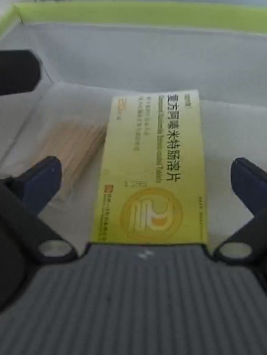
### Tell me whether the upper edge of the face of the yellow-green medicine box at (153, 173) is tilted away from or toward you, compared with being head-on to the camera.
away

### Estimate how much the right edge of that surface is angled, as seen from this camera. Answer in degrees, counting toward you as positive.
11

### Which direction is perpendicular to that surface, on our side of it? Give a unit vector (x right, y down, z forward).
(-0.21, -0.46, -0.86)

